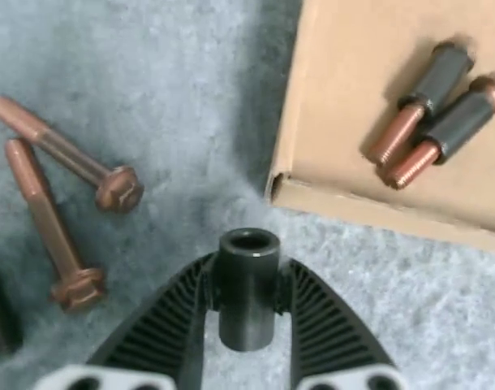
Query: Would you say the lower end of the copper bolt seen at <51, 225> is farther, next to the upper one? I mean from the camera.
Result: No
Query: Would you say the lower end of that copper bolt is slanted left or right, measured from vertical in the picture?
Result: Right
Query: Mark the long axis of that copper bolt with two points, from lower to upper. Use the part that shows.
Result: <86, 306> and <14, 138>
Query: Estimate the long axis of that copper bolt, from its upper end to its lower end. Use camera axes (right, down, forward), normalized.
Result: x=0.50, y=0.82, z=-0.29
